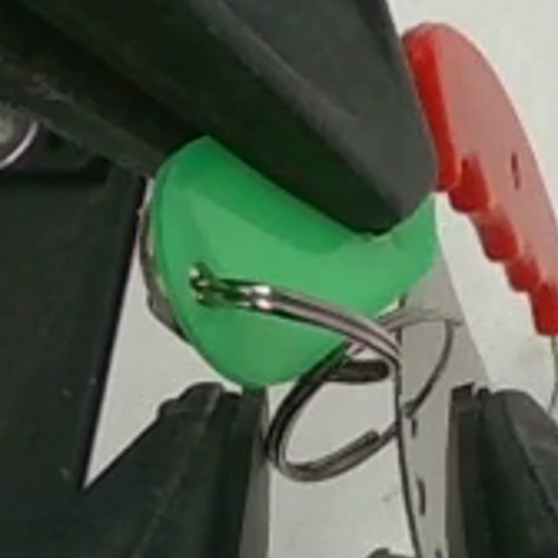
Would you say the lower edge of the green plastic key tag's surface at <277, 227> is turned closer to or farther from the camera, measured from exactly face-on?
closer

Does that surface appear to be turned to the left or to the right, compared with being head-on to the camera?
right

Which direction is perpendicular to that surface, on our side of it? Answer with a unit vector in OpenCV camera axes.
x=0.77, y=-0.24, z=-0.59

